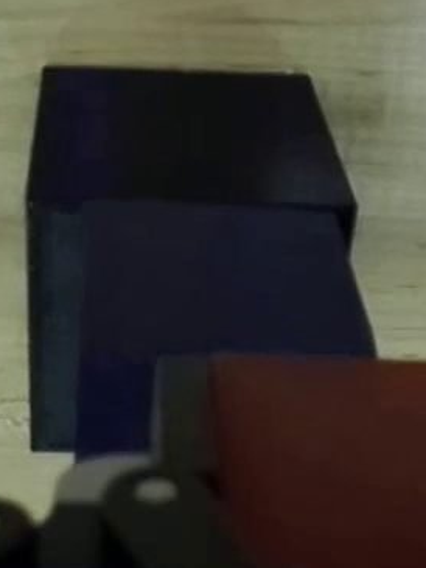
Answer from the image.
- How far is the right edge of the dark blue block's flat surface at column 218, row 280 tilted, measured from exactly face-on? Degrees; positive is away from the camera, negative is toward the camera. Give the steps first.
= Normal (right, down, forward): x=0.03, y=-0.81, z=-0.58
Result: 3
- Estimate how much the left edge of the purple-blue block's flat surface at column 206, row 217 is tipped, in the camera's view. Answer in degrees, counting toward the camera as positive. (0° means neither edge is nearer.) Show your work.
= Normal (right, down, forward): x=0.04, y=-0.84, z=-0.55
Result: 5
